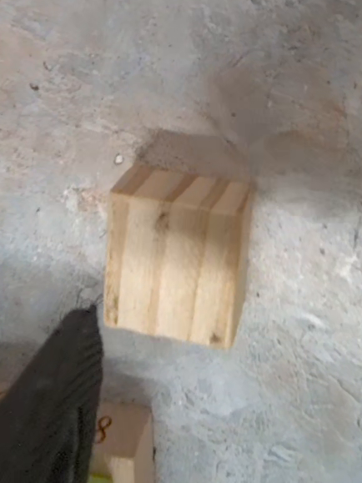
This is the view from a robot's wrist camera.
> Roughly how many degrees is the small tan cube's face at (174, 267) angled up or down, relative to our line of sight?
down by 32°
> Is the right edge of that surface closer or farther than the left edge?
closer
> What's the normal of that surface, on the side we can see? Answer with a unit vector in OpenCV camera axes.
[-0.27, 0.48, -0.84]
